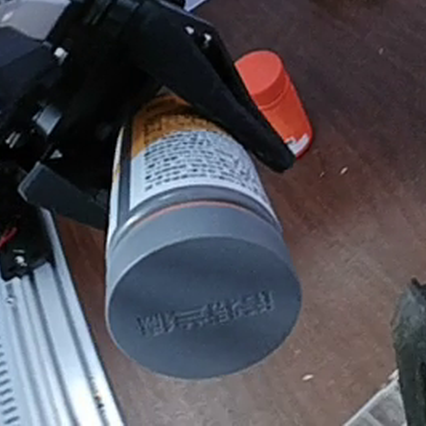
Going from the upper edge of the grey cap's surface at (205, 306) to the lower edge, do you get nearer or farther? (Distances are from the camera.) Farther.
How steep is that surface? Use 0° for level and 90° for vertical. 64 degrees.
